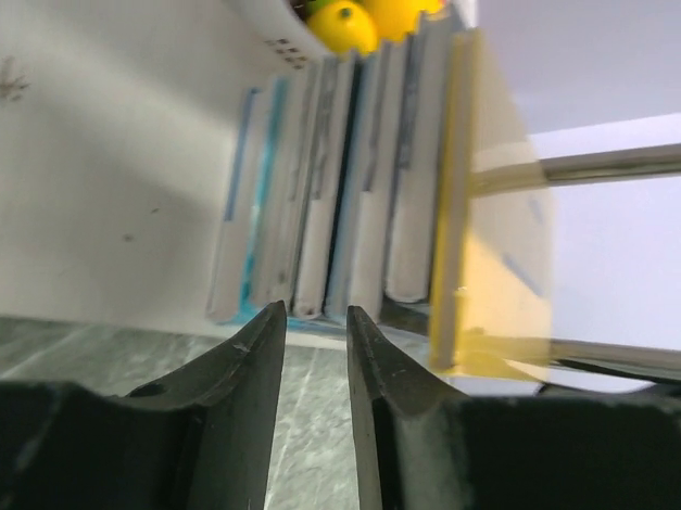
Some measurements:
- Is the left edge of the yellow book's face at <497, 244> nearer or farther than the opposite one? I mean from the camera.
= Nearer.
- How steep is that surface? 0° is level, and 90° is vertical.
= 1 deg.
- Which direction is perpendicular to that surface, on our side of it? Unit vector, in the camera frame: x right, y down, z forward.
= [0.83, -0.03, -0.56]
